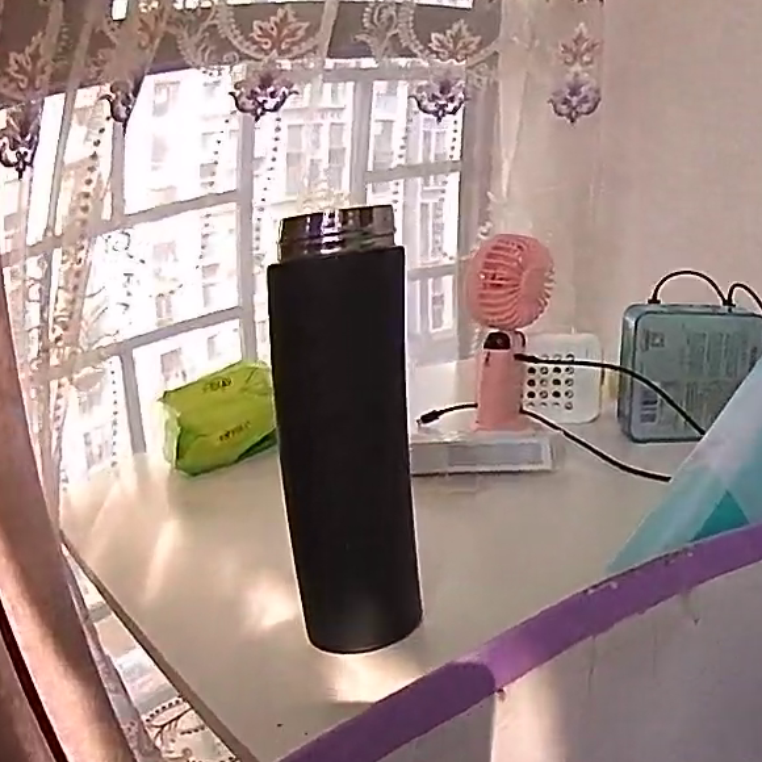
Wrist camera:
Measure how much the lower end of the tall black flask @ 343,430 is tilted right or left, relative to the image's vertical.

right by 3°

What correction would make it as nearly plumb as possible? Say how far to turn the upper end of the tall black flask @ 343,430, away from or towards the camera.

turn it towards the camera by 3°

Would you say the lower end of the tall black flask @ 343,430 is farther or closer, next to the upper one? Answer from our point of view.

farther

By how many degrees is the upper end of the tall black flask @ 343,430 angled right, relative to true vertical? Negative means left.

3

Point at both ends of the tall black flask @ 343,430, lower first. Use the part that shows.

366,653 and 342,207

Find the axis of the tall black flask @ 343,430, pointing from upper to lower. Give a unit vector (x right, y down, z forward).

x=0.07, y=0.98, z=0.17

